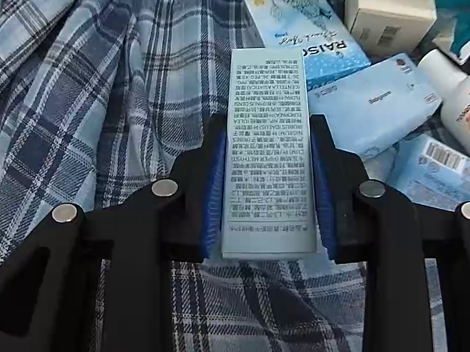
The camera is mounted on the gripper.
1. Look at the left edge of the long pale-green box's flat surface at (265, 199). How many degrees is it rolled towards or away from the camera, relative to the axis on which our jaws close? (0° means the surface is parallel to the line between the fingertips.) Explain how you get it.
Normal (right, down, forward): [-0.09, -0.21, -0.97]
Line between the fingertips: [1.00, 0.02, -0.08]
Result: 1° away
